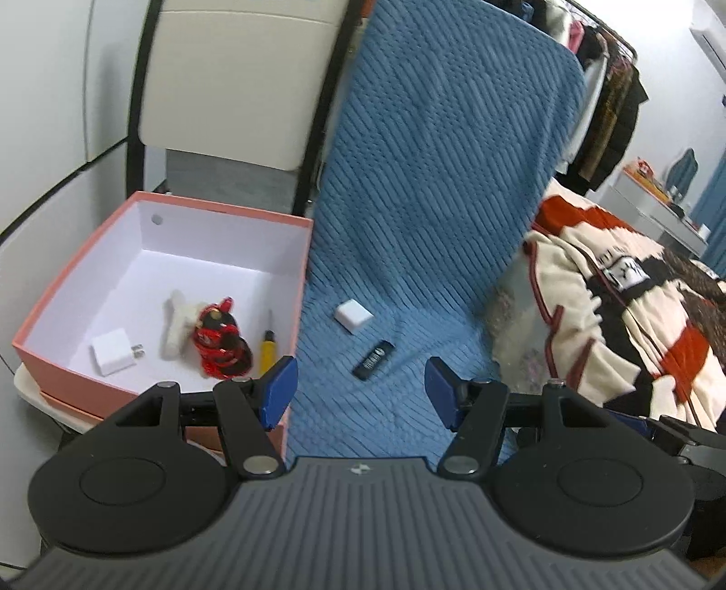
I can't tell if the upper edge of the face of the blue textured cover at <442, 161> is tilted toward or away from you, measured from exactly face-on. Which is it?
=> Toward
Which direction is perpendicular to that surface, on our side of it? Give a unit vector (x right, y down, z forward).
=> [0.04, 0.58, -0.81]
